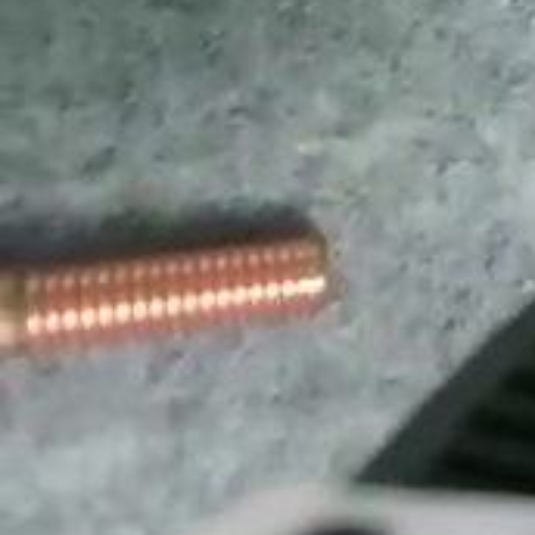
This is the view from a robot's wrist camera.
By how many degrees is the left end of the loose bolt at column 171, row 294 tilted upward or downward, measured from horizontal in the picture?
9° down
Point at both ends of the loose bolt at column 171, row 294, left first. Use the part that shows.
column 1, row 321 and column 328, row 268
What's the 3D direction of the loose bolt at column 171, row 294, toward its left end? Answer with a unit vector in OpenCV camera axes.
(-0.99, 0.11, -0.04)
